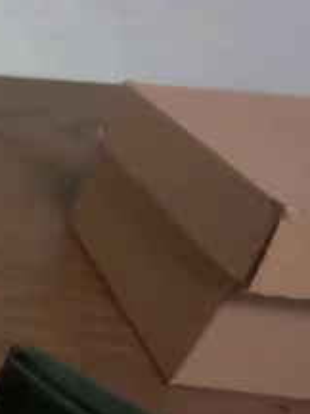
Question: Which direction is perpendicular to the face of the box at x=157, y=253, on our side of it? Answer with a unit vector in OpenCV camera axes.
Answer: (-0.85, -0.01, -0.53)

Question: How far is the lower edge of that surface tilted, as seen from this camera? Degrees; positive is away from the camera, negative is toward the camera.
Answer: 1

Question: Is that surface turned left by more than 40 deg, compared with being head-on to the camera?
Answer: yep

